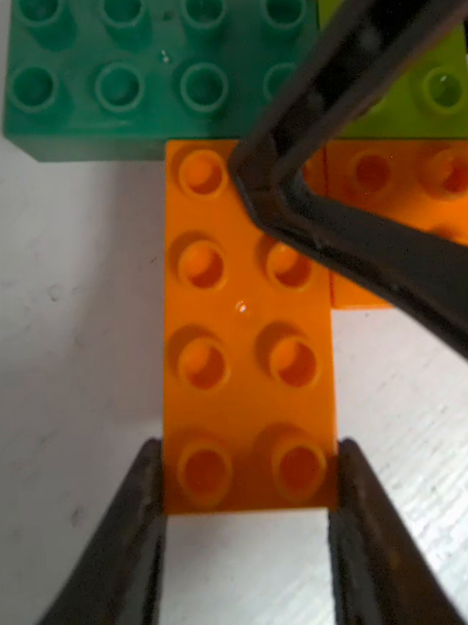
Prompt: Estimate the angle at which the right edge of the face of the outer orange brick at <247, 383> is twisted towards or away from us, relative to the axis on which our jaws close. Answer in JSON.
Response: {"direction": "away", "degrees": 2}

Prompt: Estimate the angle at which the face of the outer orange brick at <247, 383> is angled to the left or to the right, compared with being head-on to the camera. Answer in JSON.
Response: {"direction": "right", "degrees": 1}

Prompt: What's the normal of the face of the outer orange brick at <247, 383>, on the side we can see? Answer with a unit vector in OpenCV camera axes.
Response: x=0.00, y=0.03, z=-1.00

